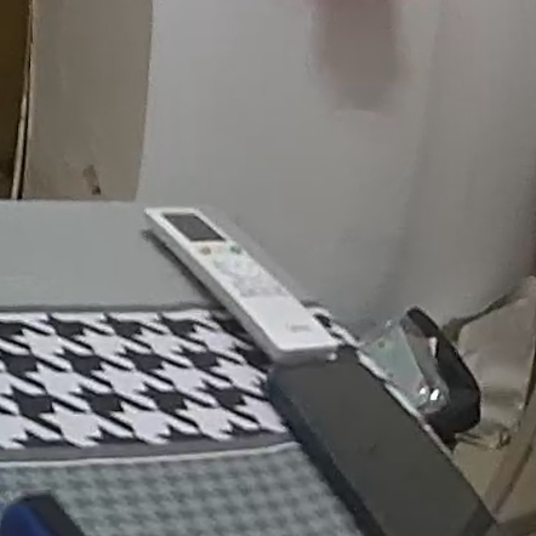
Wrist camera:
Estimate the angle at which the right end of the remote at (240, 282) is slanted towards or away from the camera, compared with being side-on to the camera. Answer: 45° towards
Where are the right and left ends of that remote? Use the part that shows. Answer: (324, 367) and (149, 202)
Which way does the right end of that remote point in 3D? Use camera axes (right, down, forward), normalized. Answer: x=0.59, y=0.45, z=-0.68
